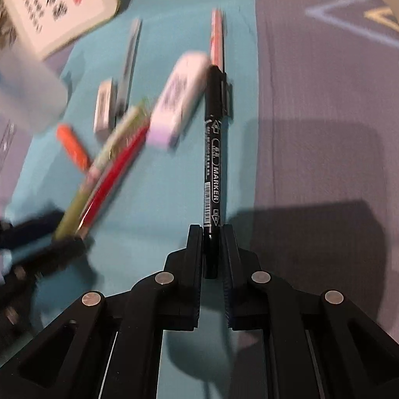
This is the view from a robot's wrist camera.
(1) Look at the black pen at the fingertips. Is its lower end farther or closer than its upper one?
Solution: Closer
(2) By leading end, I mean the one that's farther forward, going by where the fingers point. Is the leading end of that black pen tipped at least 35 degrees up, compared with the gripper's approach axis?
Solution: Yes
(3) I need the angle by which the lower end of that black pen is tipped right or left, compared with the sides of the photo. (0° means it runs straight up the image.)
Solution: Left by 1 degree
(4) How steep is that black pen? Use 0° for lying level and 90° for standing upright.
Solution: 2 degrees
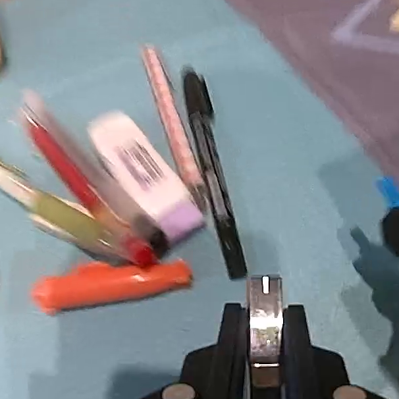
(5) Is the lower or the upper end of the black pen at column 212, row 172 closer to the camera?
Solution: Lower
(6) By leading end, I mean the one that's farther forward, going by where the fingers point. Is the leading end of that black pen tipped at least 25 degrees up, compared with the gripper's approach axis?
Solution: Yes
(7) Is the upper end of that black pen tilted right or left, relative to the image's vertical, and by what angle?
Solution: Left by 13 degrees
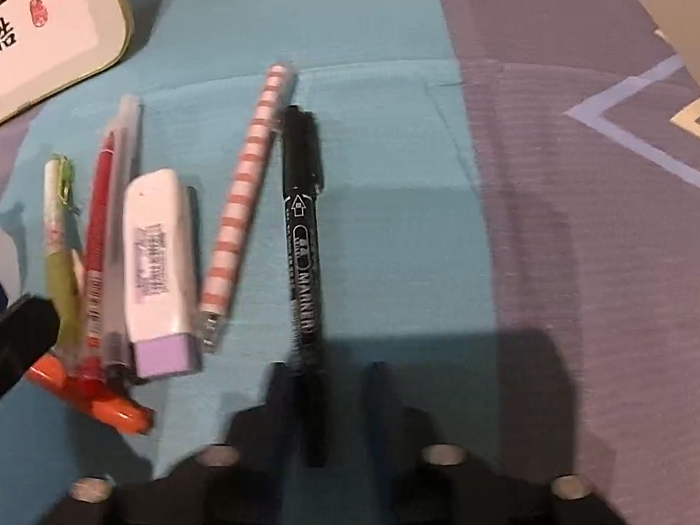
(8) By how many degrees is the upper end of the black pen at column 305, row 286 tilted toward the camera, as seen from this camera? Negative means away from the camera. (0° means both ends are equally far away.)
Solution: -25
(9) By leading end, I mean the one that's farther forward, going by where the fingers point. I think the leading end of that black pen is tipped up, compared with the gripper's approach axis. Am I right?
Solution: Yes
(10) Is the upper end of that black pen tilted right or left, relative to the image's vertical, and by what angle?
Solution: Left by 3 degrees
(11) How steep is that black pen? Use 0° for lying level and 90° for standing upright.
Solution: 2 degrees
